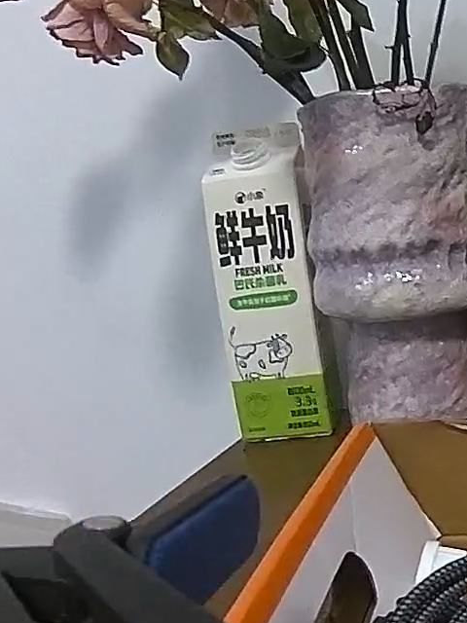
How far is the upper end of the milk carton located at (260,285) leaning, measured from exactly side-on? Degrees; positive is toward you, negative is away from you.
5
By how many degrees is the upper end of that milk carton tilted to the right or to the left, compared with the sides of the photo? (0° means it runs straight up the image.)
10° left
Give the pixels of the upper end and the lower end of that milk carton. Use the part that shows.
(237,130) and (291,439)
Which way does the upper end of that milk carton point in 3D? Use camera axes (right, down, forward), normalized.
[-0.18, -0.98, -0.11]
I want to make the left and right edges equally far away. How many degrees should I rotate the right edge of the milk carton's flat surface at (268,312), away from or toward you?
Turn it 15° away from me
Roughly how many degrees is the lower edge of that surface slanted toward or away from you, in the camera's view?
10° away
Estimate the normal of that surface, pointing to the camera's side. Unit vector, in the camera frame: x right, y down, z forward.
[-0.30, 0.17, -0.94]
